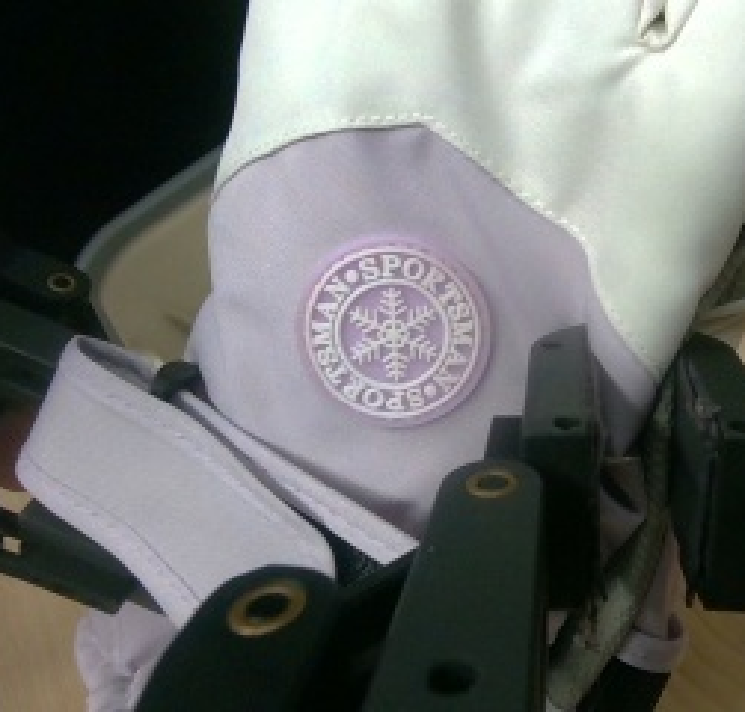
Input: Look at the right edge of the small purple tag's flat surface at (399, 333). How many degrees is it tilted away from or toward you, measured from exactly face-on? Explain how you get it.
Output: Normal (right, down, forward): x=-0.25, y=0.12, z=-0.96
Result: 12 degrees toward
